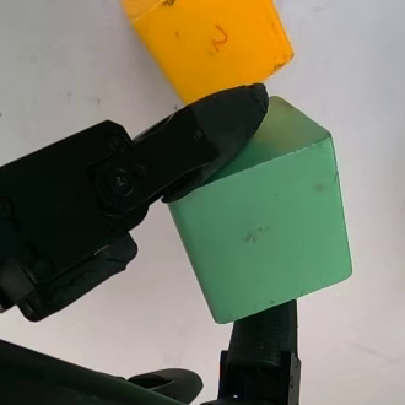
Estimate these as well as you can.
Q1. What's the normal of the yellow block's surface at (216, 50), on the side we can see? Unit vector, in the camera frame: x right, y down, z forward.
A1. [0.25, 0.58, -0.77]

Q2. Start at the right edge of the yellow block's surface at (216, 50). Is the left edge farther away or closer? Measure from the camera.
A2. Closer

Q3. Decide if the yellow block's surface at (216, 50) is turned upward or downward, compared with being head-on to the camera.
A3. Down

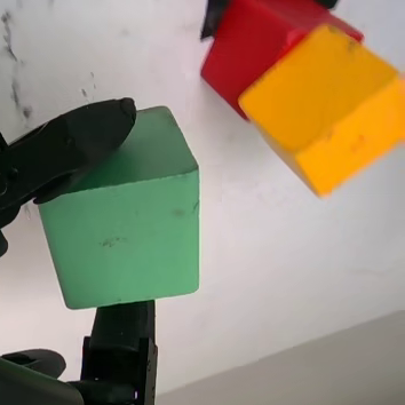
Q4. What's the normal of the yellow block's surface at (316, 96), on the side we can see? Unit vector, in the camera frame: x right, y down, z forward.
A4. [-0.44, -0.38, -0.81]

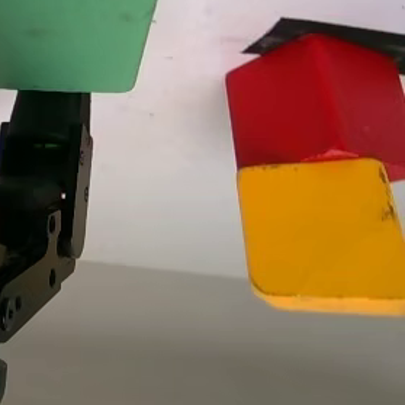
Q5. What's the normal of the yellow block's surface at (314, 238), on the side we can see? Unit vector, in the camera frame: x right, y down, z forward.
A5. [-0.23, -0.24, -0.94]

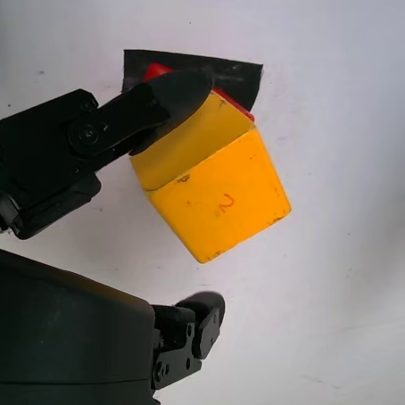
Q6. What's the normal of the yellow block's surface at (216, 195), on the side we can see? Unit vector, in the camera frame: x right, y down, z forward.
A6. [0.36, 0.54, -0.76]

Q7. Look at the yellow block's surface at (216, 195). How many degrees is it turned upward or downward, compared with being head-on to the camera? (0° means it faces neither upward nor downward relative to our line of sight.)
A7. Down by 35°

